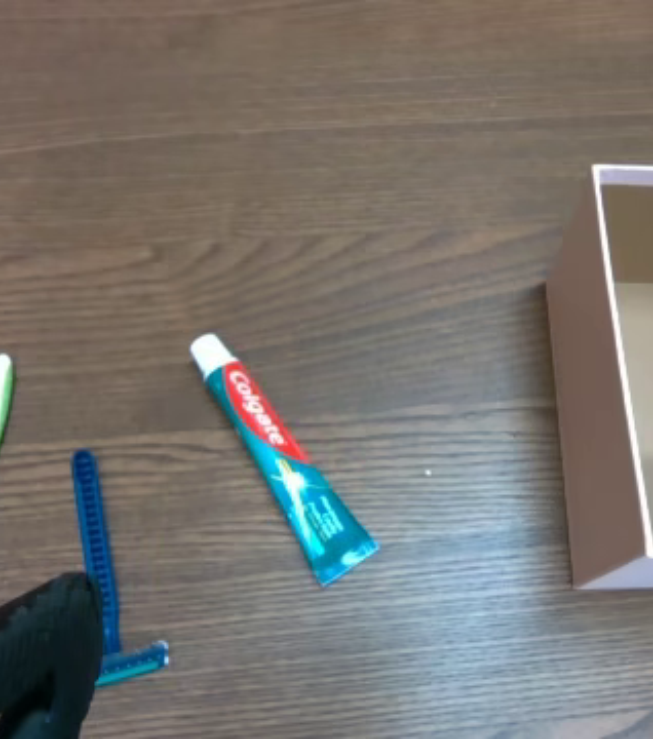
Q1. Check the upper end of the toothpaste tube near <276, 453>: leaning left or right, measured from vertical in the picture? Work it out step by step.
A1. Ends: upper <200, 337>; lower <352, 568>
Result: Left.

